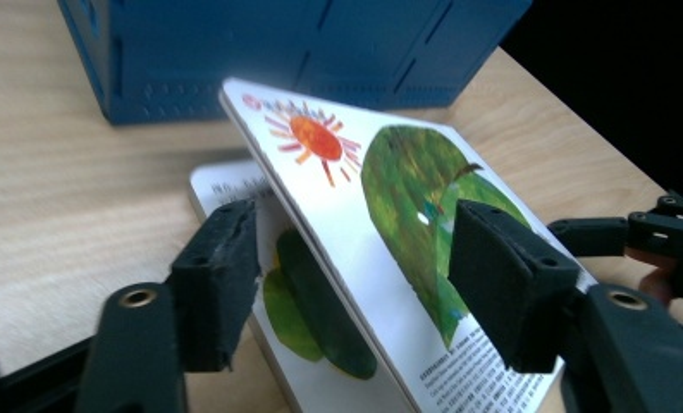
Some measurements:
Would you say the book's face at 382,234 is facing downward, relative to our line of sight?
No.

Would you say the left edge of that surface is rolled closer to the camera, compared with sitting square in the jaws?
Yes.

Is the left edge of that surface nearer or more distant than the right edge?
Nearer.

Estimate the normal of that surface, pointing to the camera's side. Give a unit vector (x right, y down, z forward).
(0.55, -0.57, -0.61)

